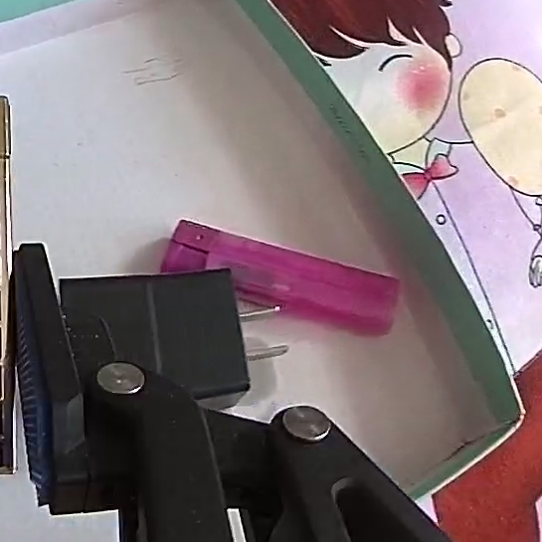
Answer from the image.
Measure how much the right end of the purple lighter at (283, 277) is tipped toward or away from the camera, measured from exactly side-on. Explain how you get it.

Ends: right (394, 318); left (172, 234)
Axis, left to right (right, down, forward): [0.93, 0.36, 0.08]
Result: 6 degrees away from the camera.

